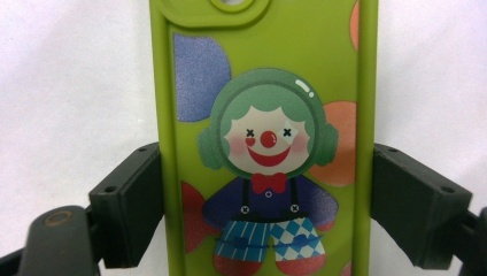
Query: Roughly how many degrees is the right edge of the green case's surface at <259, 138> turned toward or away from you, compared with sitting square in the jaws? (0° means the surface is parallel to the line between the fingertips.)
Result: 0 degrees
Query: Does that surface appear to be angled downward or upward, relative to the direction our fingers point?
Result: upward
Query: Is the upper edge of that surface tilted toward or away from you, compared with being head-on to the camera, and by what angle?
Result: 8 degrees toward me
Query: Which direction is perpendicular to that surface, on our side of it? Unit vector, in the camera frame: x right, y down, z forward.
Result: x=0.00, y=0.13, z=-0.99
